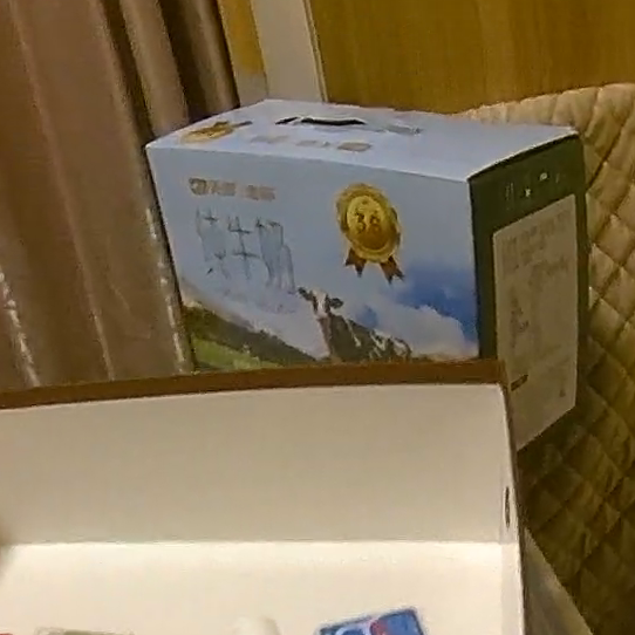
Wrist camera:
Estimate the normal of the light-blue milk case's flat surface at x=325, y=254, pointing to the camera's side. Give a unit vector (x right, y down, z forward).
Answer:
(-0.69, 0.37, -0.63)
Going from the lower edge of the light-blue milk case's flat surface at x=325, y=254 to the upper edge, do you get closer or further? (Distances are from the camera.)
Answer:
closer
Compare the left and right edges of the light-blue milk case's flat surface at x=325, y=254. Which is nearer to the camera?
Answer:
right
